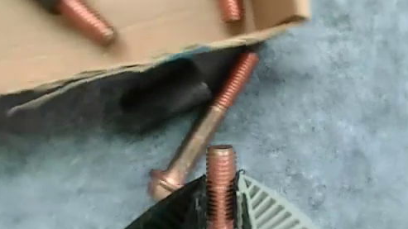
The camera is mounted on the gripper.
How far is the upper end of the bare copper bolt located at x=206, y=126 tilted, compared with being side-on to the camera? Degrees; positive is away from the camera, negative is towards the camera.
3
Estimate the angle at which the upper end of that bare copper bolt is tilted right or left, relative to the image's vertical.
right by 34 deg
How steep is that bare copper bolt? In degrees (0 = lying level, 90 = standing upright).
7 deg
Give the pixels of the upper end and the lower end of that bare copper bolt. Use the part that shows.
x=255, y=53 and x=156, y=200
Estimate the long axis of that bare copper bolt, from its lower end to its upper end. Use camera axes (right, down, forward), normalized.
[0.56, -0.83, 0.07]
